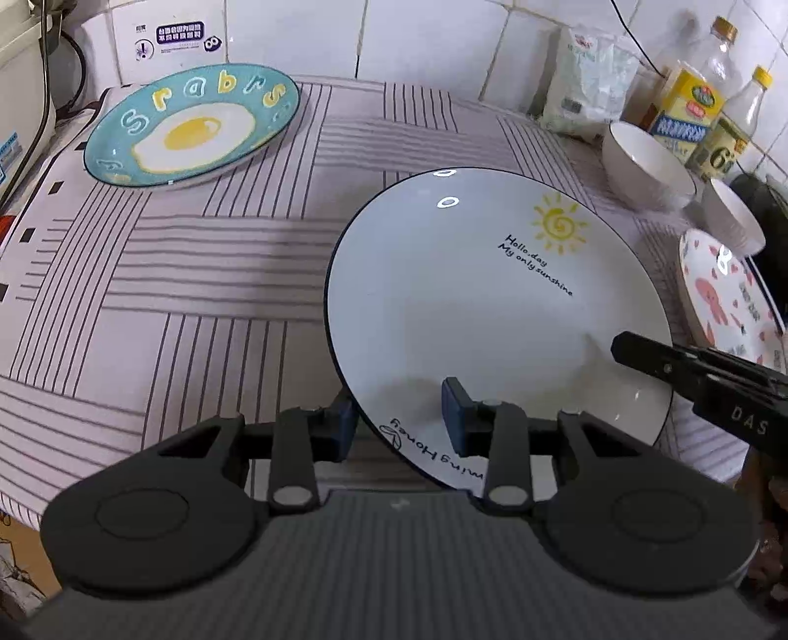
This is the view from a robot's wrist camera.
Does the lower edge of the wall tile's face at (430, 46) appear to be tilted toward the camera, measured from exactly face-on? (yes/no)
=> no
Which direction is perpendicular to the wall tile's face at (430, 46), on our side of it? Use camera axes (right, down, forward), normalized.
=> x=0.06, y=0.85, z=-0.52
